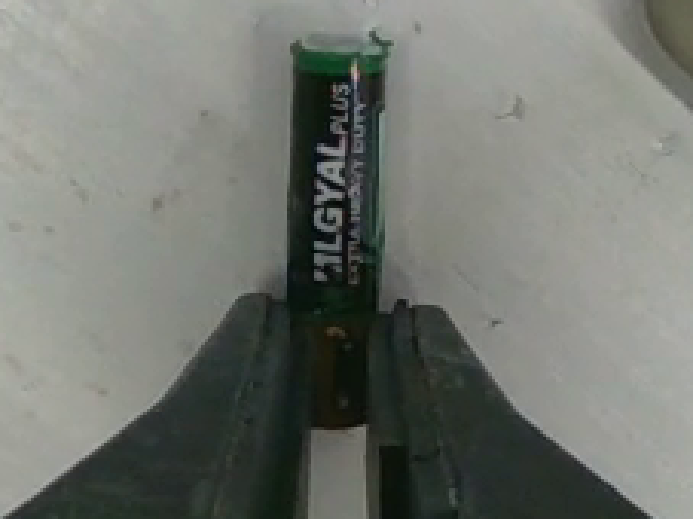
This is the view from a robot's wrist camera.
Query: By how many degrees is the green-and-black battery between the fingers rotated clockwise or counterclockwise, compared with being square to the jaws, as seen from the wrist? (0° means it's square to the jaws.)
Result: Counterclockwise by 1 deg.
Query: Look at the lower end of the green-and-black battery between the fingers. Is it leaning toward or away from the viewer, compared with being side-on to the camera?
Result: Away from the viewer.
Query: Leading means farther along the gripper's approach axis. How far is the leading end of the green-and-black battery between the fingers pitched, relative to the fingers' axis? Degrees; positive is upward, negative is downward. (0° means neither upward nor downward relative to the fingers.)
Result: 52
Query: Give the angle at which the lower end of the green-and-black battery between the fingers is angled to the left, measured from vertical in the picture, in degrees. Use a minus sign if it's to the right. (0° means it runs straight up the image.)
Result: -1
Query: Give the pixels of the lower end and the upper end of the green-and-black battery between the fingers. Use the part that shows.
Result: x=336, y=428 and x=332, y=35
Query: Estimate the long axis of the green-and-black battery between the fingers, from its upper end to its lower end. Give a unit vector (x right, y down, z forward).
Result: x=0.01, y=0.96, z=0.28
